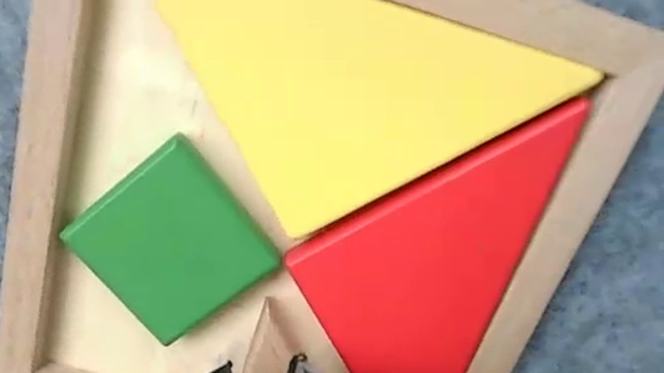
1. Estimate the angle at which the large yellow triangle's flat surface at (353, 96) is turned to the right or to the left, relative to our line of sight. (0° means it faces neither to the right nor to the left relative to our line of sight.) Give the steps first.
Normal (right, down, forward): (0.10, 0.19, -0.98)
Result: 7 deg right.
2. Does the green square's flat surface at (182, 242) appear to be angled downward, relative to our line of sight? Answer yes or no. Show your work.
Normal (right, down, forward): (0.08, 0.21, -0.97)
Result: Yes.
